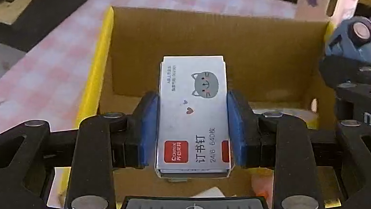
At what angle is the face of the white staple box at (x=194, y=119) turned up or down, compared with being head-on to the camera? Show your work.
Normal (right, down, forward): [-0.10, -0.48, -0.87]
Result: Up by 27 degrees
